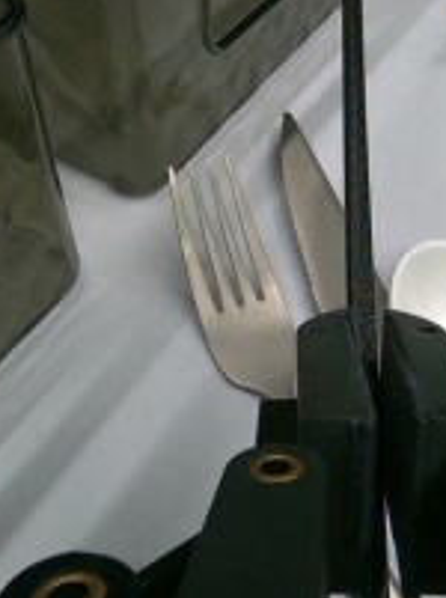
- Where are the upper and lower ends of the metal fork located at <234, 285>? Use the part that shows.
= <193, 163> and <274, 402>
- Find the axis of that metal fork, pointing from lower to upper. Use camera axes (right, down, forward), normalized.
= [-0.25, -0.80, 0.55]
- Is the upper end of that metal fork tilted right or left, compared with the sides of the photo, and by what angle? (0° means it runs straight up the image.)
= 19 degrees left.
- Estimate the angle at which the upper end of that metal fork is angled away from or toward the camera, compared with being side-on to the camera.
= 36 degrees away.
